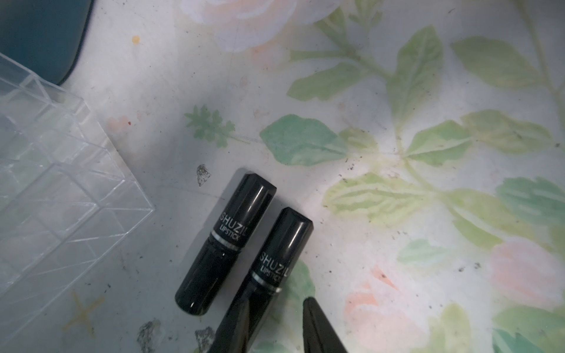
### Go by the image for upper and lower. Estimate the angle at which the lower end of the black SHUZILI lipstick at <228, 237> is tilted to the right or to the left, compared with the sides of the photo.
To the left by 29 deg

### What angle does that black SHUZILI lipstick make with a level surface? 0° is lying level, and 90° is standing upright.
3 deg

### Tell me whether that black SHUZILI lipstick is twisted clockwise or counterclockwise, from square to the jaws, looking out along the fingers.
Clockwise

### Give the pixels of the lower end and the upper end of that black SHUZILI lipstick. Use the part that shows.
<187, 312> and <261, 177>

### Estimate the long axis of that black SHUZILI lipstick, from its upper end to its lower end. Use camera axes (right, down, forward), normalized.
x=-0.51, y=0.86, z=-0.05

